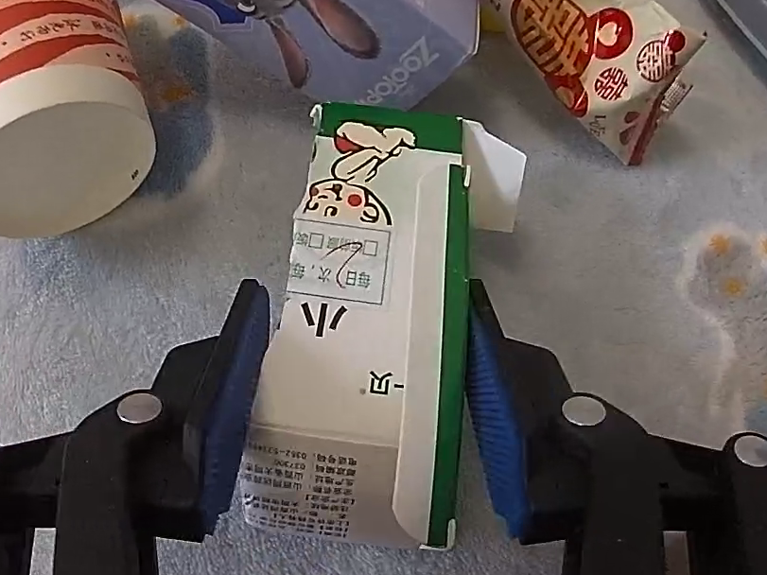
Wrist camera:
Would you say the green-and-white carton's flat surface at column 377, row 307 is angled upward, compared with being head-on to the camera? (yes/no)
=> Yes.
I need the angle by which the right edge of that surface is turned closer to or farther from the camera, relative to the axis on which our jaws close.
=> Closer by 3°.
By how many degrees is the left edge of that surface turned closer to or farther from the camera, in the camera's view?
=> Farther by 1°.
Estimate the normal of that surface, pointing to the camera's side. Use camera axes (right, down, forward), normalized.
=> x=0.00, y=-0.42, z=-0.91
